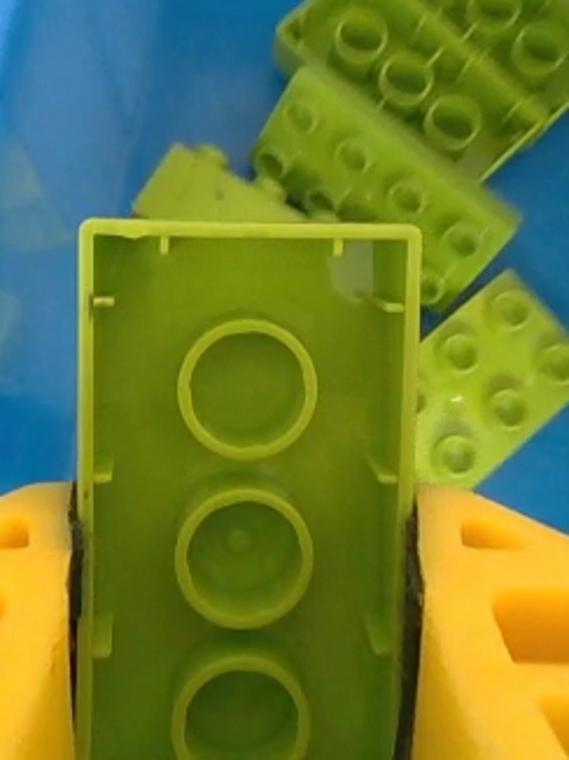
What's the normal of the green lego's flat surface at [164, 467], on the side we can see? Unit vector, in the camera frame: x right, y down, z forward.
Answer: x=0.09, y=0.15, z=-0.98
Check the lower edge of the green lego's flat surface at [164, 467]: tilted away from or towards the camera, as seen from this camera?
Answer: Away
